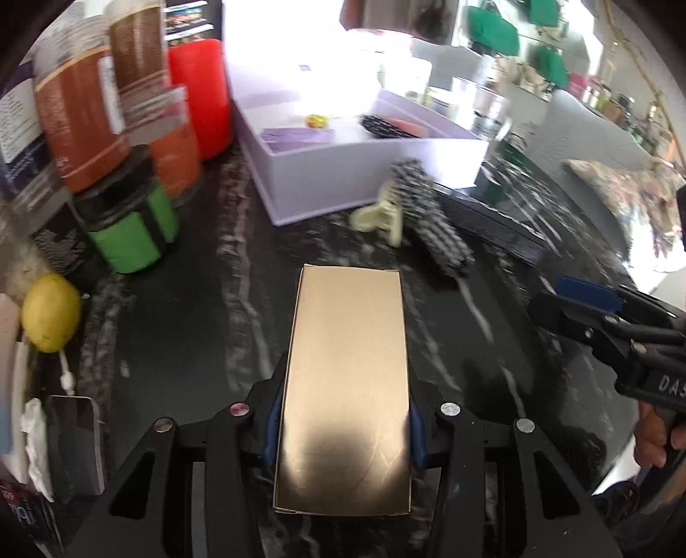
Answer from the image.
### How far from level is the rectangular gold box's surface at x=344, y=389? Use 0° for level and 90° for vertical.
1 degree

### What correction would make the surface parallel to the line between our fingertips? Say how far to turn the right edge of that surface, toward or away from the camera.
turn it 1 degree toward the camera

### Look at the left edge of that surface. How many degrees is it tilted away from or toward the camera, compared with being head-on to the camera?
3 degrees toward the camera

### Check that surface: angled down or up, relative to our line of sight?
up

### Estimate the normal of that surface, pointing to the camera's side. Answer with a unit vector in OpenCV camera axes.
[0.04, -0.61, -0.79]

